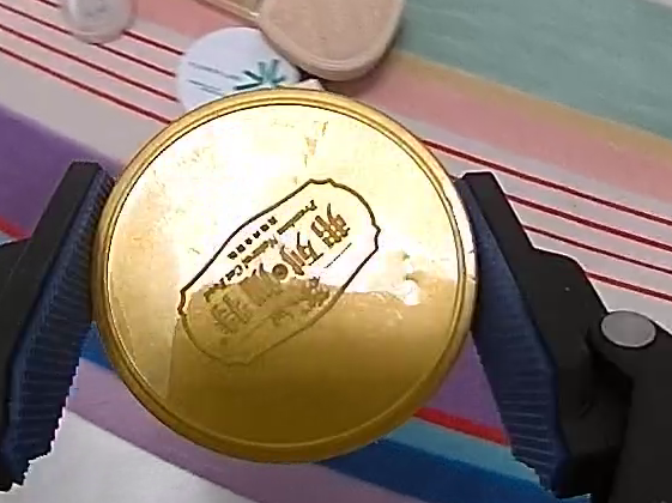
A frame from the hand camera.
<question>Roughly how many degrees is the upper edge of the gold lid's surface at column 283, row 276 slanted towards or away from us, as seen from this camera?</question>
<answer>Away from us by 5°.</answer>
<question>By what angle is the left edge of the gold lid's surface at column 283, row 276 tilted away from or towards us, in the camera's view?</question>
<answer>Away from us by 6°.</answer>
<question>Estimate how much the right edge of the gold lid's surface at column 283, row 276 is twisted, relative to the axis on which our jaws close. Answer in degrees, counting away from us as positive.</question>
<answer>-7</answer>
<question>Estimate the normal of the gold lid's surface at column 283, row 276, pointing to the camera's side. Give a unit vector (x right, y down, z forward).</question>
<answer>(-0.04, -0.12, -0.99)</answer>
